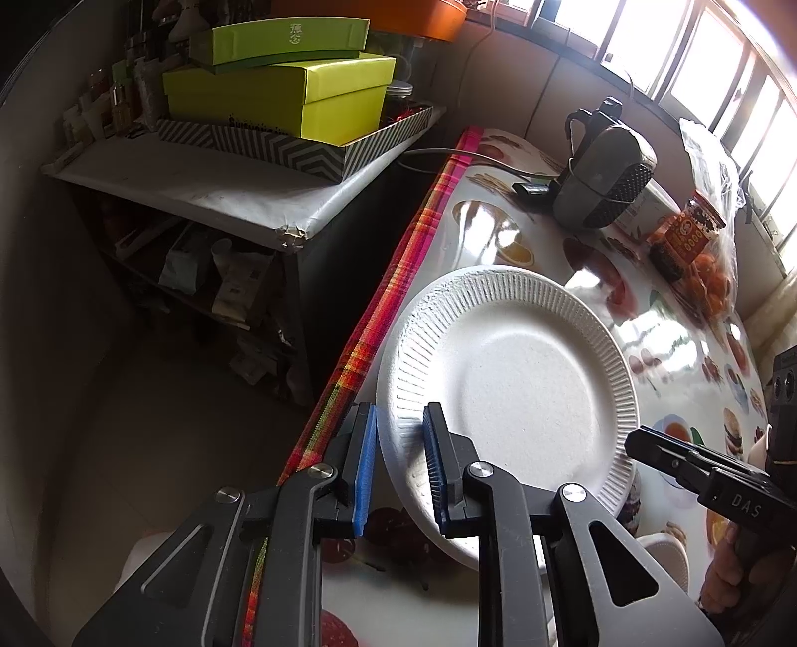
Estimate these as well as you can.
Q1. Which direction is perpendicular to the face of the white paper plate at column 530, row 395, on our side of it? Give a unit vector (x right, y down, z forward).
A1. x=0.22, y=-0.49, z=-0.85

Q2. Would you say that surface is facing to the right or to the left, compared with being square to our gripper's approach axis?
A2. to the right

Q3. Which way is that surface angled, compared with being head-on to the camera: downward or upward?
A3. upward

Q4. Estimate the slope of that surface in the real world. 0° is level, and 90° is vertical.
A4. 5°

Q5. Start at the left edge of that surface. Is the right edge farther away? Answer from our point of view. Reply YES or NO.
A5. YES

